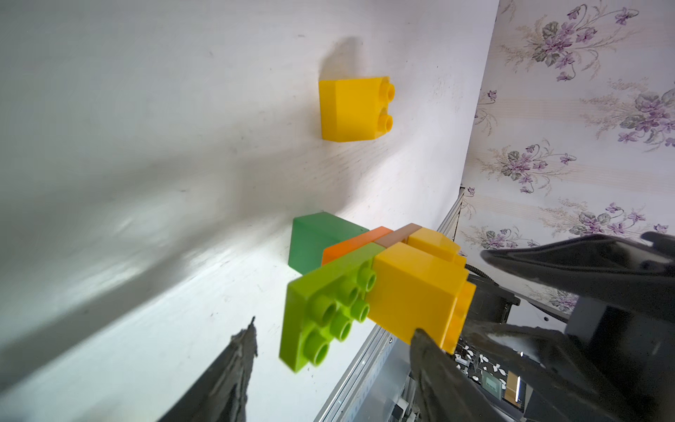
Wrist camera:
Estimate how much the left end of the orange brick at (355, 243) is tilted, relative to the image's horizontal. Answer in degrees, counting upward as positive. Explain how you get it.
Ends: left (319, 258); right (391, 228)
Result: -23
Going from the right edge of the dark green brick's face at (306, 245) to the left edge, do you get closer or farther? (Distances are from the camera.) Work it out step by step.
Normal (right, down, forward): (-0.46, 0.16, -0.87)
Result: Farther
